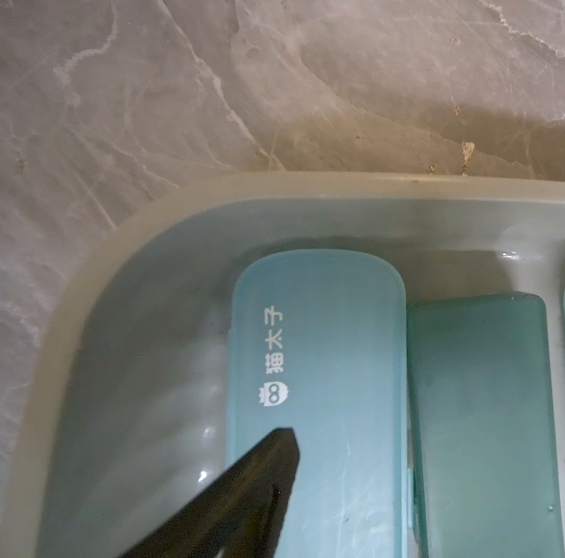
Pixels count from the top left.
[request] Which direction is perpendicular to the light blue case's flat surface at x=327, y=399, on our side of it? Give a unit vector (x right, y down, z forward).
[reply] [-0.21, -0.03, -0.98]
